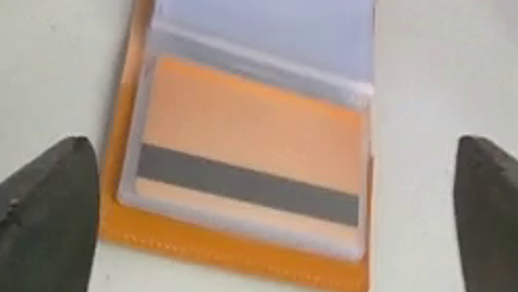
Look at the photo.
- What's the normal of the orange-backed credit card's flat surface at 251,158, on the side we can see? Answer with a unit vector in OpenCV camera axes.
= (0.41, -0.34, -0.85)
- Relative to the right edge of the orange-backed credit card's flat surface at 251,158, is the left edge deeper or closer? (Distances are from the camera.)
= Closer
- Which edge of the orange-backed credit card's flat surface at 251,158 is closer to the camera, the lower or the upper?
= The lower edge
